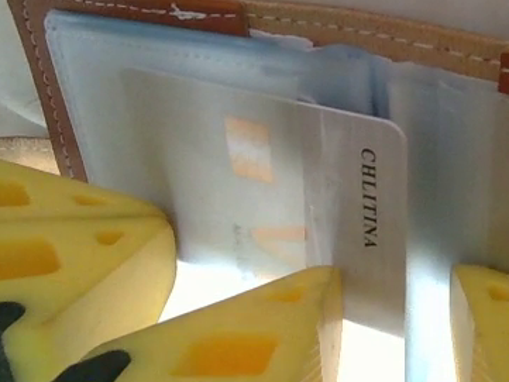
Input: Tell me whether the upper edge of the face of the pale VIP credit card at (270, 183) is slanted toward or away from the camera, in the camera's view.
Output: Toward the camera.
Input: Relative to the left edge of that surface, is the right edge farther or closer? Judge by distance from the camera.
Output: Closer.
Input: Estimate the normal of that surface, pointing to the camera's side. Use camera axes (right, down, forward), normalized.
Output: [-0.58, 0.48, -0.66]
